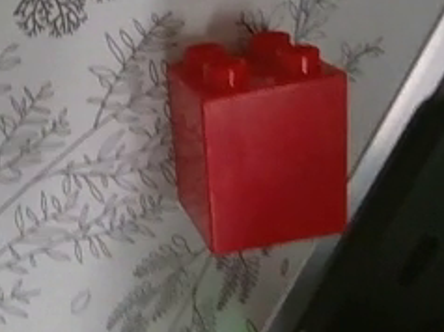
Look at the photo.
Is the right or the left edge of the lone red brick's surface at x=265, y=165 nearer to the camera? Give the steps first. Normal (right, down, forward): (0.28, 0.35, -0.90)
Result: The left edge
